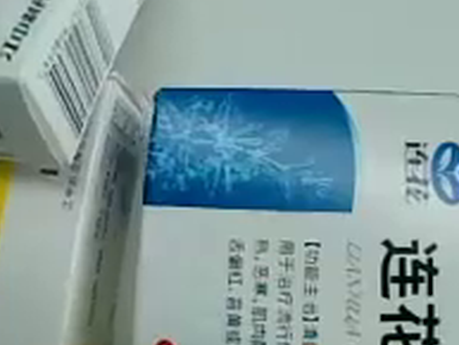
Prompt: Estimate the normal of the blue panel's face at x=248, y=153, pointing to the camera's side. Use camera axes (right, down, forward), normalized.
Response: x=-0.15, y=-0.28, z=-0.95

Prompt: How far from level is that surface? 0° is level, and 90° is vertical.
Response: 2 degrees.

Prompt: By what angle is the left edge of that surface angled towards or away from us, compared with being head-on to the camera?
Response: 7 degrees away.

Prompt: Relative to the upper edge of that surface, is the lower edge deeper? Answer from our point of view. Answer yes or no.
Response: No.

